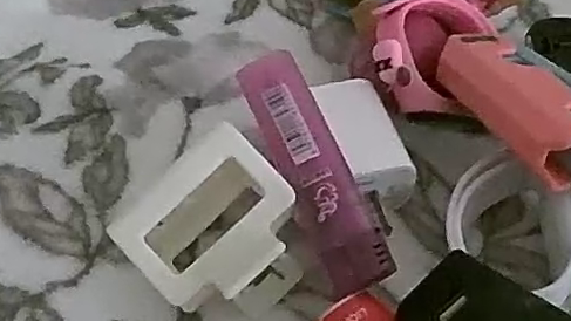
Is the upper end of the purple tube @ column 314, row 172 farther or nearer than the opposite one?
farther
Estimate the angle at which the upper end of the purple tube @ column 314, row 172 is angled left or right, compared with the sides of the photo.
26° left
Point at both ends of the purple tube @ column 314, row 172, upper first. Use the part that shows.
column 256, row 59 and column 370, row 287
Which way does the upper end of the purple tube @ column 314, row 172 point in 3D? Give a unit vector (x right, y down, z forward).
(-0.42, -0.87, 0.26)
